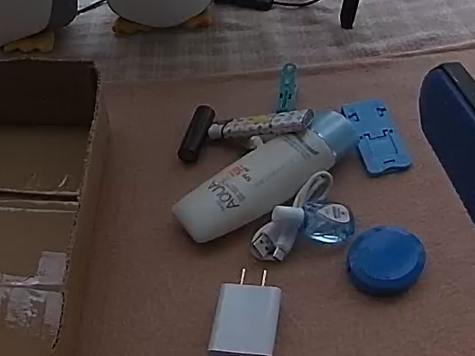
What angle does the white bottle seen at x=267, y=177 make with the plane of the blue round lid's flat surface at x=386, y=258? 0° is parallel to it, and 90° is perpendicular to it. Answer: 3°
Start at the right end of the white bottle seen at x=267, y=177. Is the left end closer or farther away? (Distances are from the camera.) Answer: Closer
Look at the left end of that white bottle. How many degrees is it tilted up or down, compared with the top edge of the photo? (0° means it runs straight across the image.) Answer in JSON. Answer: {"direction": "down", "degrees": 32}
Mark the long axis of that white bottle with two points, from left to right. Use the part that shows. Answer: x=181, y=227 and x=350, y=122
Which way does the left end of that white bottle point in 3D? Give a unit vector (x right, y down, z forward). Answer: [-0.81, 0.50, -0.30]
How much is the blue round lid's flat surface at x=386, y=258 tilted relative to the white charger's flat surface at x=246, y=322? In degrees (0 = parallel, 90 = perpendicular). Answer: 2°
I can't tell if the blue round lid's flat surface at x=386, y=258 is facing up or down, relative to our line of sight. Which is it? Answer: Up
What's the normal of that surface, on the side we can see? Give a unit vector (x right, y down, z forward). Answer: [-0.05, -0.64, -0.77]
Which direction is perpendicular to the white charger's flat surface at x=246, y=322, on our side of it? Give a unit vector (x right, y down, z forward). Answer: [-0.01, -0.62, -0.78]
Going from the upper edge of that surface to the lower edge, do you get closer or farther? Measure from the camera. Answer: Closer
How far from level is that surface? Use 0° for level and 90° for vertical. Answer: 2°
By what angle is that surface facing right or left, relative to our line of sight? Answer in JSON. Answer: {"direction": "right", "degrees": 1}
